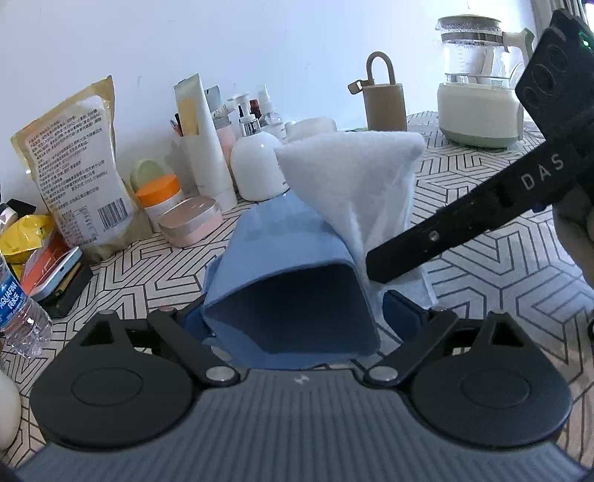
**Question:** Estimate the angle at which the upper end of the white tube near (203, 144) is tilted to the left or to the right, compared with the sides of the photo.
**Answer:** left by 16°

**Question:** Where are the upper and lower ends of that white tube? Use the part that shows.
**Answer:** (185, 77) and (224, 211)

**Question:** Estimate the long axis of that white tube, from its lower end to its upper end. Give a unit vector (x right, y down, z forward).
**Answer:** [-0.21, -0.86, -0.47]

